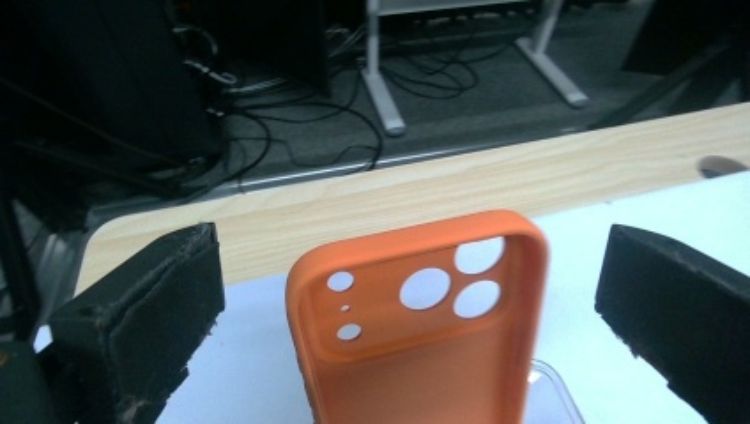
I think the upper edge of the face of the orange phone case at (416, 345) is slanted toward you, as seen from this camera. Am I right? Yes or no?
Yes
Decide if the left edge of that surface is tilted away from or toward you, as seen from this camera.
Toward me
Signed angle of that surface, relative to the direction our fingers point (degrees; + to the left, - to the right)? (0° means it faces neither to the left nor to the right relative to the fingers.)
-12
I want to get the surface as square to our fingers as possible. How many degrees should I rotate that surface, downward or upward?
Turn it upward by 6 degrees
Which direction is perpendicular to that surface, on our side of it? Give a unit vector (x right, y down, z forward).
[0.21, 0.39, -0.90]
